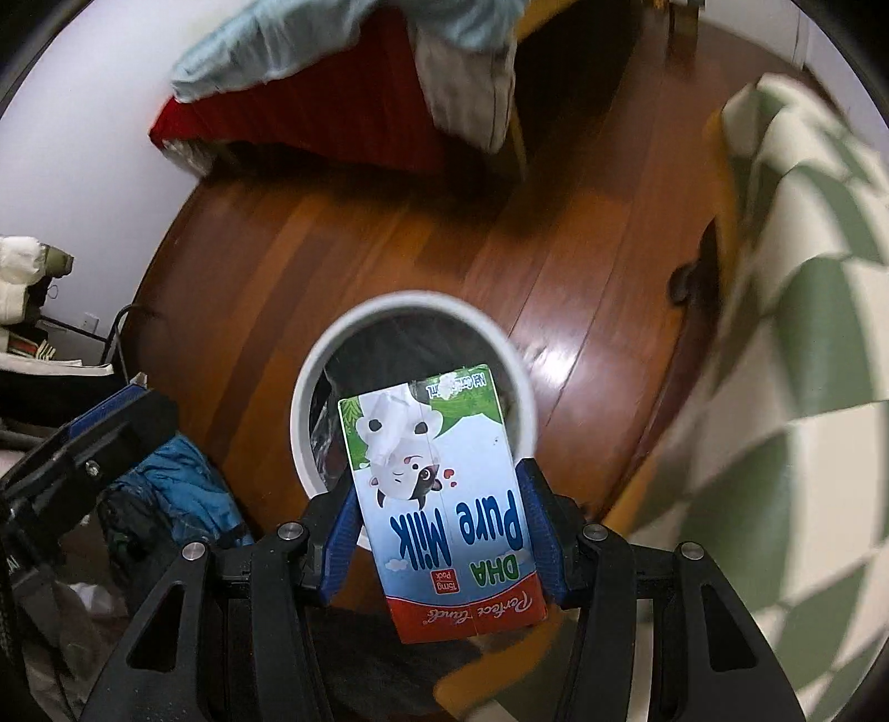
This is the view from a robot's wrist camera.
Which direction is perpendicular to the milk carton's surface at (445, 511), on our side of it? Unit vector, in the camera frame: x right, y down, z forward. [-0.09, -0.28, -0.96]
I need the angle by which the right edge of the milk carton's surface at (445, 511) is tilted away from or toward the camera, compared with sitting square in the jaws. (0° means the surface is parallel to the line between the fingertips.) Toward by 6 degrees.
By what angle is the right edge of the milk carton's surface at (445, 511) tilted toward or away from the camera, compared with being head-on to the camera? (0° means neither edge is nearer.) Toward by 5 degrees.
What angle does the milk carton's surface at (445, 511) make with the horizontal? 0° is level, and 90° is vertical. 12 degrees.
